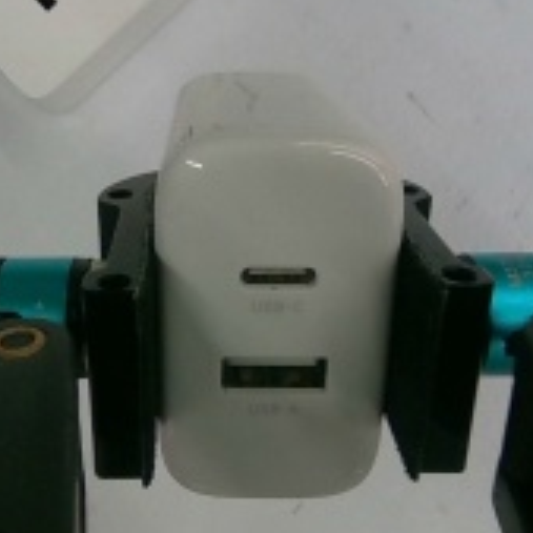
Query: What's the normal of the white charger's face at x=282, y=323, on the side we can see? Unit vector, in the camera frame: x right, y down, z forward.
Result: [0.10, 0.40, -0.91]
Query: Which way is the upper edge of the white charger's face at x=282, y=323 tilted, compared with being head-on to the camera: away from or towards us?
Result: Towards
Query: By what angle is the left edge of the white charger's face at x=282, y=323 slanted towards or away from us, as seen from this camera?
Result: 8 degrees towards
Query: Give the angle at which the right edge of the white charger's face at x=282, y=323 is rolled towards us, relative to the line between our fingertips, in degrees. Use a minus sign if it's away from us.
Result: 1
